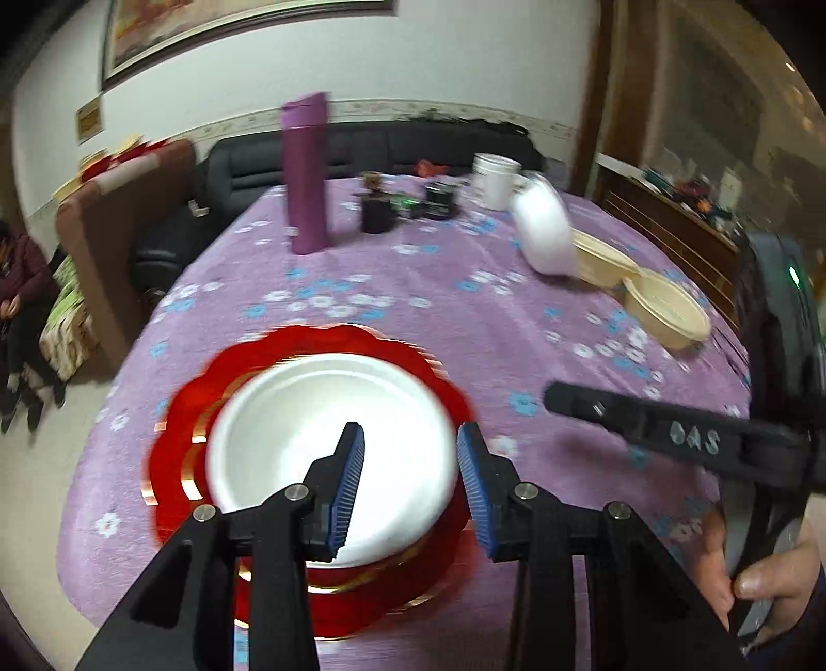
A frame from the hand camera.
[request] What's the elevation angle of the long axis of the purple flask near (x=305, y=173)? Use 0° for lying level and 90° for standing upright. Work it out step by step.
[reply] Ends: lower (x=311, y=253); upper (x=304, y=94)
Axis, upper to lower (right, down, forward): x=-0.05, y=0.82, z=0.57
Up: x=0.08, y=-0.76, z=-0.64
Result: 84°
